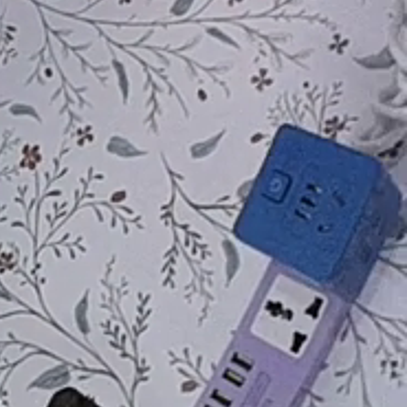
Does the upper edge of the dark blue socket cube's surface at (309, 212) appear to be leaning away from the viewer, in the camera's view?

Yes

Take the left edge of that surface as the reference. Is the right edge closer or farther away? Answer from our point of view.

Closer

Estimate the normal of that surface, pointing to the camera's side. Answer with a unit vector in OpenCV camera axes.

(-0.40, -0.26, -0.88)

